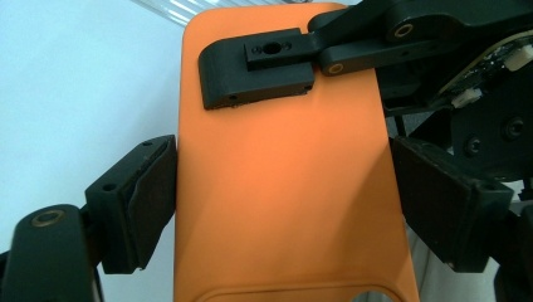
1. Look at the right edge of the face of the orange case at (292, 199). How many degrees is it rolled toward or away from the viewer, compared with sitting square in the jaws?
0 degrees
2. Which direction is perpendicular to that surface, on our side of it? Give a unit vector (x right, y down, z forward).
[0.01, -0.23, -0.97]
